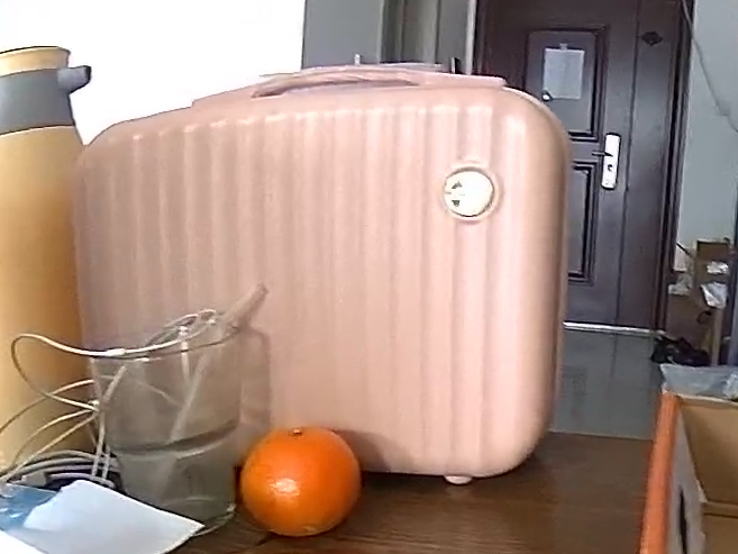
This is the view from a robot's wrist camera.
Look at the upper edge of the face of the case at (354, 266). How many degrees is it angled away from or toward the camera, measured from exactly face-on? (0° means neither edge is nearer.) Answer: Toward by 8 degrees
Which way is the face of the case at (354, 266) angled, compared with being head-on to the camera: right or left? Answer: Left
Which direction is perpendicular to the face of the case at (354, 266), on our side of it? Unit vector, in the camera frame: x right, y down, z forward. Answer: (-0.26, 0.15, -0.95)
